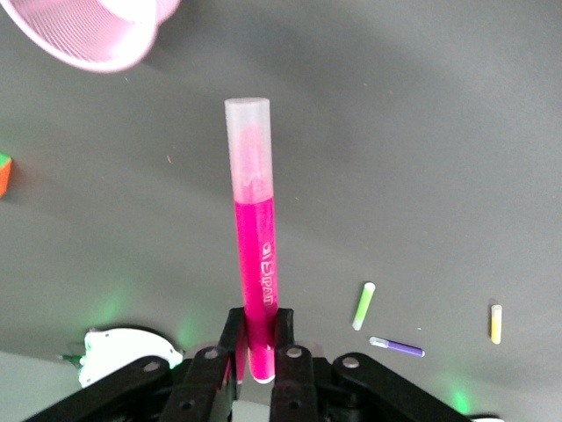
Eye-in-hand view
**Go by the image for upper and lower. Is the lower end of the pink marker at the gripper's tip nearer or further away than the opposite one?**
further away

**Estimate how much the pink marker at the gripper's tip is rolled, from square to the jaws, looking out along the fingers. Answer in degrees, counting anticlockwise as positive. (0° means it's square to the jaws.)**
0

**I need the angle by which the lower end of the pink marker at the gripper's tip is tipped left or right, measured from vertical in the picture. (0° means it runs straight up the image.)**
right by 3 deg

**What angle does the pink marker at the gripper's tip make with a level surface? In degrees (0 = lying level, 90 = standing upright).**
21 deg

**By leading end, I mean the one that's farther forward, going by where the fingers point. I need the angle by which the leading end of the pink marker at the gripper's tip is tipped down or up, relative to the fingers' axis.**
down by 73 deg

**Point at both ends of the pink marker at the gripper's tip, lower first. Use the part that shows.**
[265, 382] and [248, 98]

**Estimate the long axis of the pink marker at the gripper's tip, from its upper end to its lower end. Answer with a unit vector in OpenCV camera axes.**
[0.03, 0.93, 0.36]

